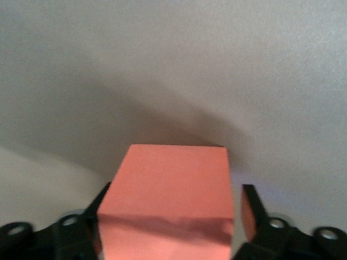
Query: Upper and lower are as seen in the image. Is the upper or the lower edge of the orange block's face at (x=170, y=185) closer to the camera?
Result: the lower edge
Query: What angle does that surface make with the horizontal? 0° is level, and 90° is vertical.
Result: 89 degrees
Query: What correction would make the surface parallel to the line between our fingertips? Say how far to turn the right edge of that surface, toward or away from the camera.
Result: turn it toward the camera by 2 degrees
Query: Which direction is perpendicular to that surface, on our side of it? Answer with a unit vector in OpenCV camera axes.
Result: [-0.02, -0.89, -0.46]
